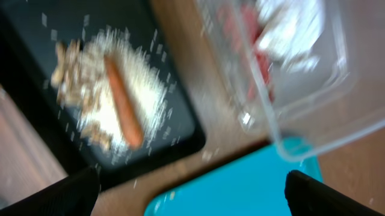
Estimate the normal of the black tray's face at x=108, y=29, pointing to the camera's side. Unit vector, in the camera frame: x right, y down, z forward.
[0.12, 0.27, -0.96]
